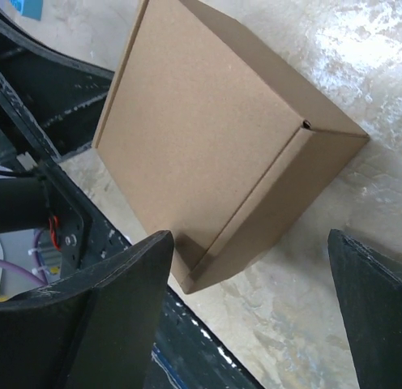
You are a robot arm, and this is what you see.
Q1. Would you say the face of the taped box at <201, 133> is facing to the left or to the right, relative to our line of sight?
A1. left

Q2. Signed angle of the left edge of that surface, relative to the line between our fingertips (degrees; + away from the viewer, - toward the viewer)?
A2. 38

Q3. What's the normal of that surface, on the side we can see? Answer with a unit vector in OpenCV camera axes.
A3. (-0.73, 0.09, -0.67)

